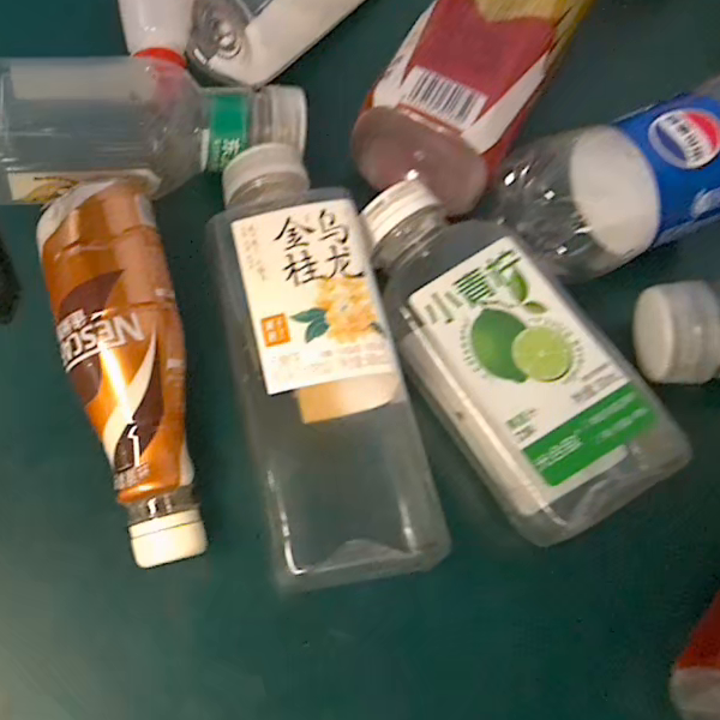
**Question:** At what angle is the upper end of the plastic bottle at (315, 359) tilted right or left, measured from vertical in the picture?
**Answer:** Left by 14 degrees.

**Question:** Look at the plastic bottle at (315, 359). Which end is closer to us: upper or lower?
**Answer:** Lower.

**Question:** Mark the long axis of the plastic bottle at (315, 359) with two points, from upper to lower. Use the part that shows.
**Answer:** (262, 144) and (369, 580)

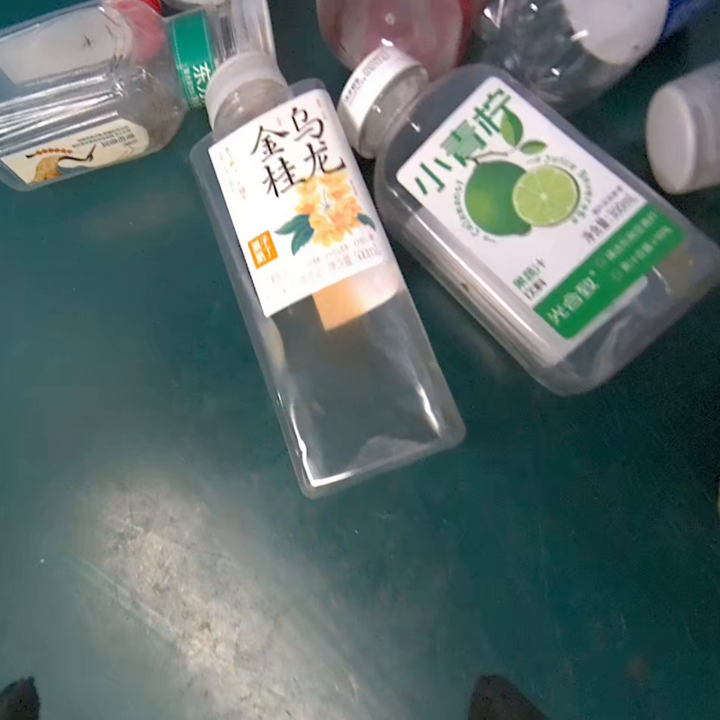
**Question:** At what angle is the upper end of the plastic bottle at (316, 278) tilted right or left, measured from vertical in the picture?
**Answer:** Left by 21 degrees.

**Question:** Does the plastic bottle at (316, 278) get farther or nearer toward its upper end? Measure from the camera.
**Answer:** Farther.

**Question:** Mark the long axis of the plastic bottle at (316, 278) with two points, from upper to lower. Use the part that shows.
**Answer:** (232, 58) and (389, 470)

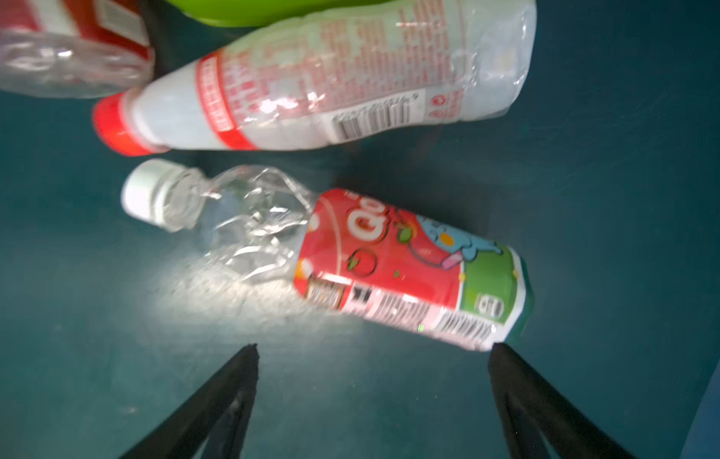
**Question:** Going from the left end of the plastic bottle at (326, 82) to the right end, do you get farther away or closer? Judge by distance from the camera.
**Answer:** Closer.

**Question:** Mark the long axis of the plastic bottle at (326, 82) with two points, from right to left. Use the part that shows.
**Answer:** (533, 43) and (94, 126)

